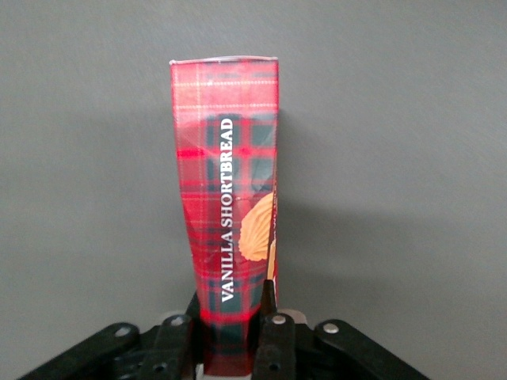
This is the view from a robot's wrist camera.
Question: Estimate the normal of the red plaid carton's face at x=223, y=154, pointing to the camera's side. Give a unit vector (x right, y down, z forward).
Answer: (0.02, 0.23, -0.97)

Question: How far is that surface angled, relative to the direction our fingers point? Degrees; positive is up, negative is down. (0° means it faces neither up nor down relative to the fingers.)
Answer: -5

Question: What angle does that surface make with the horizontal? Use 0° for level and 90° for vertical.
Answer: 5 deg.

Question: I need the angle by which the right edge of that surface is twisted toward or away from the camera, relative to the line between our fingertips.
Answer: 1 deg away.

